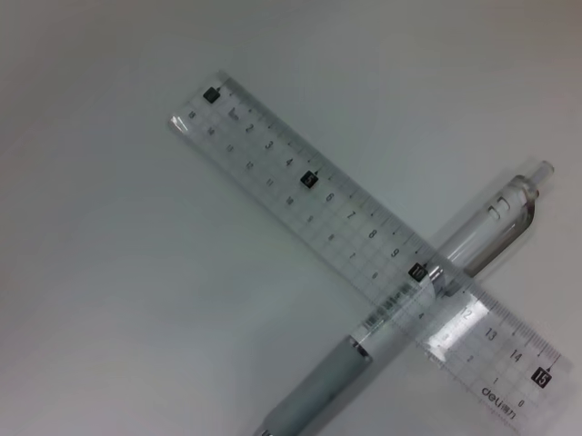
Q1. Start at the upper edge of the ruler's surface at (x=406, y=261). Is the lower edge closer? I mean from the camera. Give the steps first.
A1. Normal (right, down, forward): x=-0.07, y=-0.27, z=-0.96
Result: Yes.

